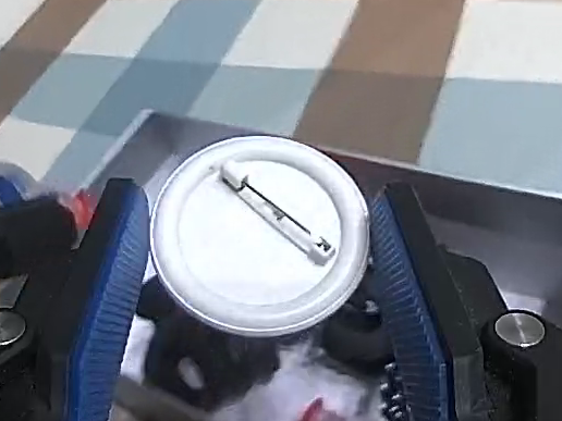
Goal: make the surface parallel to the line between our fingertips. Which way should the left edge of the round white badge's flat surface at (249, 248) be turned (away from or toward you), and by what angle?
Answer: turn it 3 deg toward me
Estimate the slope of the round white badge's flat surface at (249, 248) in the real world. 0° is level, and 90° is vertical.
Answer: 22 deg
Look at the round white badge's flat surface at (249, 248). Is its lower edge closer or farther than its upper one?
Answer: closer
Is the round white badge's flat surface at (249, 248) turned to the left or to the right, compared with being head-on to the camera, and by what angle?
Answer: 4 deg left
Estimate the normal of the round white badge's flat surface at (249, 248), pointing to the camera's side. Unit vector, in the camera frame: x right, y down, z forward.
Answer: (-0.03, -0.35, -0.94)
